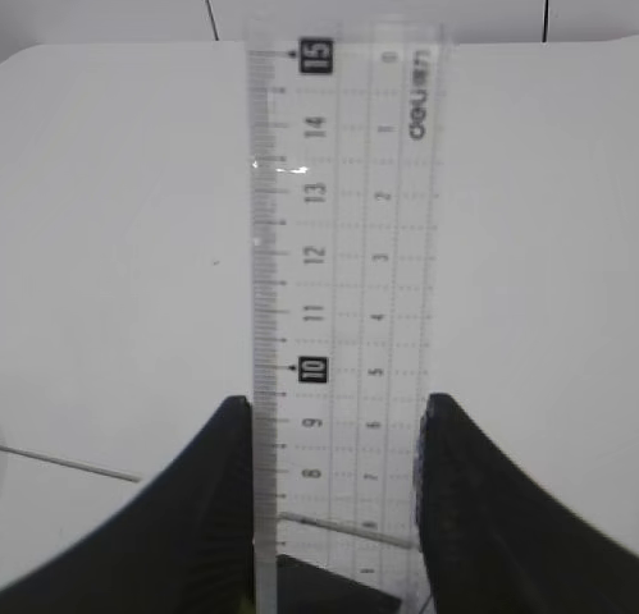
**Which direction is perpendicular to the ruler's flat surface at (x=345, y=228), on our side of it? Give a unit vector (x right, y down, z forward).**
[-0.03, 0.25, -0.97]

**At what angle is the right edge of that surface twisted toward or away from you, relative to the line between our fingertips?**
toward by 1 degree

